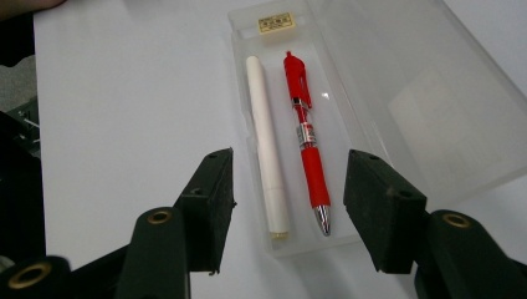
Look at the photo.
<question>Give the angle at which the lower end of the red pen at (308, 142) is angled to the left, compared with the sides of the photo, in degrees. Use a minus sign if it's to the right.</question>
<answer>-10</answer>
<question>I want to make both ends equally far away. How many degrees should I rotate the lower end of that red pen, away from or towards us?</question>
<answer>Turn it away from us by 34°.</answer>
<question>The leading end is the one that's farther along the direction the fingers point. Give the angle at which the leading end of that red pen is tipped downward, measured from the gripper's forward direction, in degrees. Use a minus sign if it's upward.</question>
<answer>-43</answer>
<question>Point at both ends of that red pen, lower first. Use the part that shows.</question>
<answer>(325, 235) and (291, 50)</answer>
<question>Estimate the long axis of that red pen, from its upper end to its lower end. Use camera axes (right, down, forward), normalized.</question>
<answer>(0.08, 0.87, -0.49)</answer>
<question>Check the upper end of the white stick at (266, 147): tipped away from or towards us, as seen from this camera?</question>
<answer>Away.</answer>
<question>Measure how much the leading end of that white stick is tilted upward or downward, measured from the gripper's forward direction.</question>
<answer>Up by 43°.</answer>
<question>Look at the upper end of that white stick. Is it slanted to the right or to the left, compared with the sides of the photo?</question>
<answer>Left.</answer>
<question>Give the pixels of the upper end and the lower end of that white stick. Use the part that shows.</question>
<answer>(252, 56) and (281, 238)</answer>
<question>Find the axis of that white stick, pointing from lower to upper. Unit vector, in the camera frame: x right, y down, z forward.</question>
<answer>(-0.13, -0.86, 0.50)</answer>
